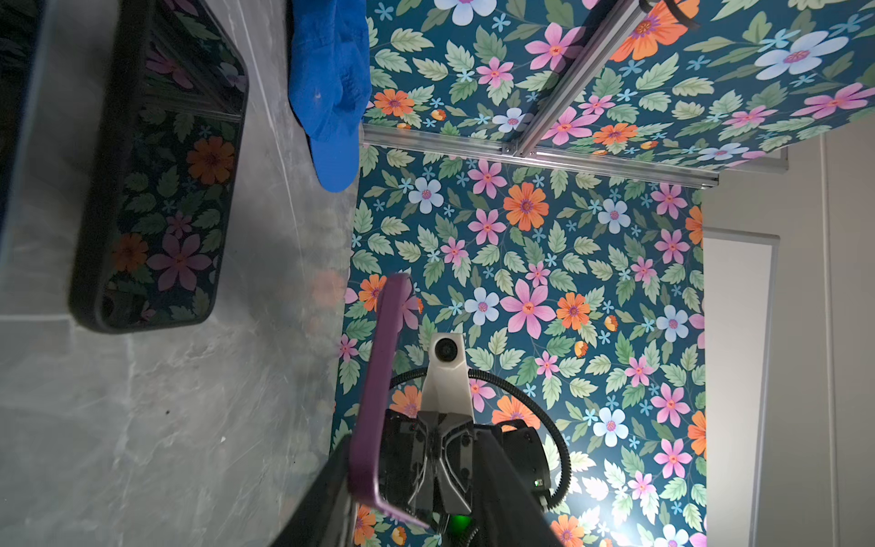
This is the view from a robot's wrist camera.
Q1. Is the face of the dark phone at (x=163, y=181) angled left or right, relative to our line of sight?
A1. right

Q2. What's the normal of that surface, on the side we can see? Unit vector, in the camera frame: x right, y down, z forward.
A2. (0.98, 0.13, 0.11)

